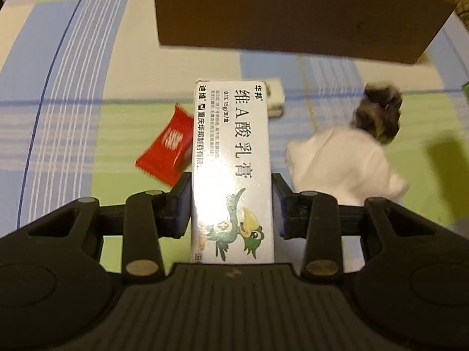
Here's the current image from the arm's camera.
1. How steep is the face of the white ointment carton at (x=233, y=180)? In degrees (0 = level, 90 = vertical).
8 deg
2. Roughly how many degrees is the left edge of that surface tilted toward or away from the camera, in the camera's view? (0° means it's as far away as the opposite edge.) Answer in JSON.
{"direction": "toward", "degrees": 1}
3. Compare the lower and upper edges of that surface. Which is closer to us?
Lower
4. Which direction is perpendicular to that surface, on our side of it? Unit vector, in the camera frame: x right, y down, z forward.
x=0.02, y=-0.24, z=-0.97
